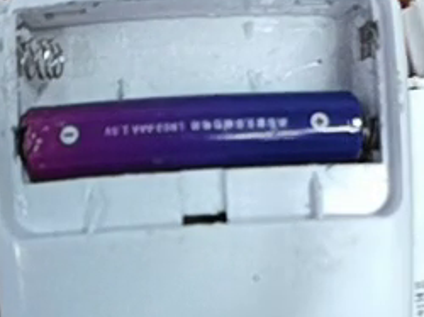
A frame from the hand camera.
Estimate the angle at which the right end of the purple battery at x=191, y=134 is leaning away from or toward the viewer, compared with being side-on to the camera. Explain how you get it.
Ends: right x=362, y=128; left x=20, y=148
Axis, left to right (right, down, forward): [1.00, -0.06, 0.07]
Result: 2° away.

